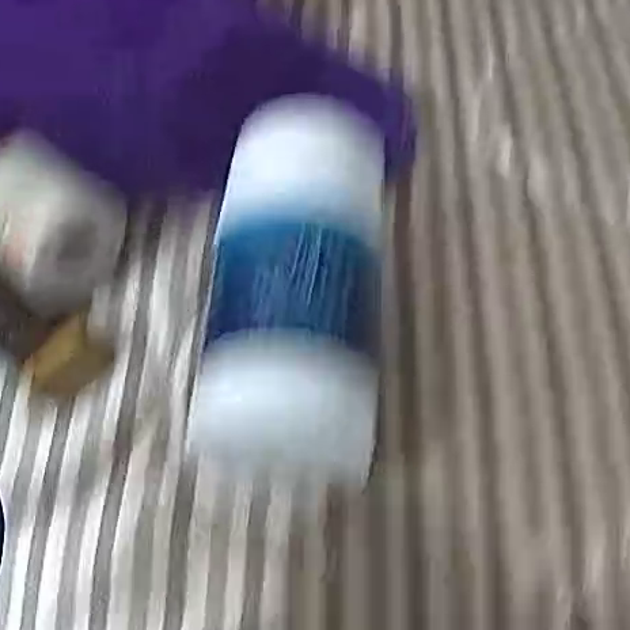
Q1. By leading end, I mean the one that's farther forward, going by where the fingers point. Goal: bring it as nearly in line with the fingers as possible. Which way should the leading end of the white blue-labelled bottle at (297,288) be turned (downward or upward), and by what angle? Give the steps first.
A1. Ends: upper (313,97); lower (283,479)
Axis, lower to upper (right, down, forward): x=0.06, y=-0.87, z=0.49
Fingers: x=0.05, y=-0.35, z=0.94
Result: turn it down by 40°

